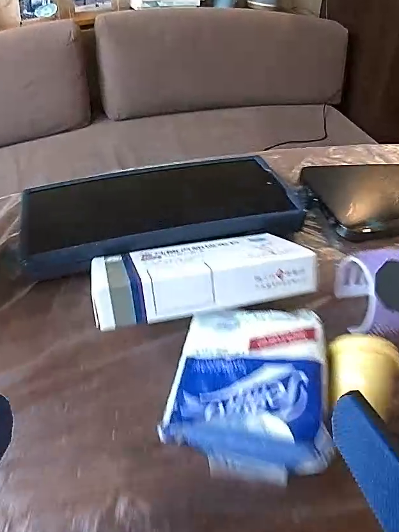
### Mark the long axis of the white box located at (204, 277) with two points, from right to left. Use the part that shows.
(317, 260) and (91, 295)

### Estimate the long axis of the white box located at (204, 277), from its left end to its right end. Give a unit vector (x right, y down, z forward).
[0.96, -0.14, 0.26]

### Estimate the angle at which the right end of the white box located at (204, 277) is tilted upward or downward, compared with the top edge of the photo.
9 degrees upward

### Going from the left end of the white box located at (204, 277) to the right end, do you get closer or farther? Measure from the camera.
farther

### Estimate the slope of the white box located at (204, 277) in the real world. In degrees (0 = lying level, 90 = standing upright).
0 degrees

